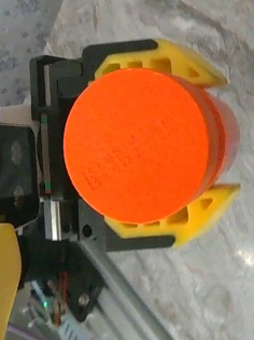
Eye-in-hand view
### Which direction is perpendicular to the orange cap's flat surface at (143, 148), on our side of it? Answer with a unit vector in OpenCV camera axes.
x=-0.29, y=0.16, z=-0.94

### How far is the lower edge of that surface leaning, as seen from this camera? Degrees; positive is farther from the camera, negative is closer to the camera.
7

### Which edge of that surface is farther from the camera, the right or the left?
left

